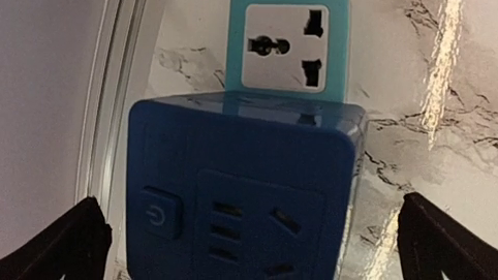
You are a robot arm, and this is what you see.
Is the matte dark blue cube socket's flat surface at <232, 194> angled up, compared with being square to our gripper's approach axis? yes
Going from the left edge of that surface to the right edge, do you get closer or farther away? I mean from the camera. closer
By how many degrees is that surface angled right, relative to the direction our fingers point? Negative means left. -21
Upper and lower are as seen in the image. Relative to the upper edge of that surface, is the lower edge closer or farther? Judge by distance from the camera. farther
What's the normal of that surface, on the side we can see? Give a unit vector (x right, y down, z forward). [-0.32, 0.18, -0.93]
